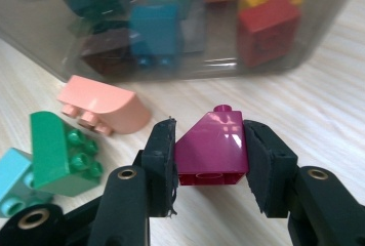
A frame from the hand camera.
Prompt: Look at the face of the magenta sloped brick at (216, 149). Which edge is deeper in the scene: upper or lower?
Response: Upper

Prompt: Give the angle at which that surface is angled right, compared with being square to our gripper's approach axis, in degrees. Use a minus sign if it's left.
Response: -10

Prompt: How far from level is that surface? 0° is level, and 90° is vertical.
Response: 2 degrees

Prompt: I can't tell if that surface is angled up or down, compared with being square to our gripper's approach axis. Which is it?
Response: Up

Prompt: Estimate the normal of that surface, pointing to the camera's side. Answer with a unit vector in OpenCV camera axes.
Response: [-0.15, -0.42, -0.90]

